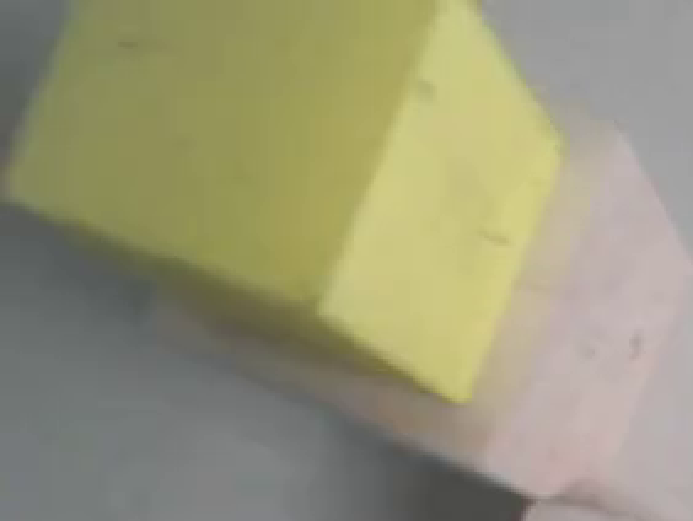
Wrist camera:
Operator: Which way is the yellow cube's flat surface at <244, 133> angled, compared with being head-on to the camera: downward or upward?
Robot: Up
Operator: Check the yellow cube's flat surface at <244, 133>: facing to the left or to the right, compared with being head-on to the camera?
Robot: Left
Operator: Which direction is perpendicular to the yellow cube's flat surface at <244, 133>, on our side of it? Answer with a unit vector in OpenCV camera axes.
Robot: x=-0.47, y=-0.30, z=-0.83
